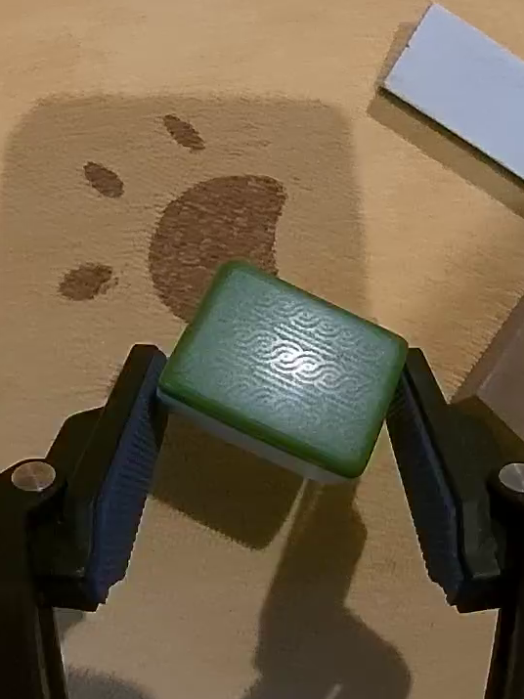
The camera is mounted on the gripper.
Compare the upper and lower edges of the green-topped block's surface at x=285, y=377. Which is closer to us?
the lower edge
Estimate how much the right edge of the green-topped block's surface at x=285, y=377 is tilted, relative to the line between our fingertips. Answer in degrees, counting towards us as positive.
-8
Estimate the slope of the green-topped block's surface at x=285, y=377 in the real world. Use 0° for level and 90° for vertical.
8°
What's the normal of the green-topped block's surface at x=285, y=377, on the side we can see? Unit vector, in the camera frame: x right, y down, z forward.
[0.14, -0.28, -0.95]
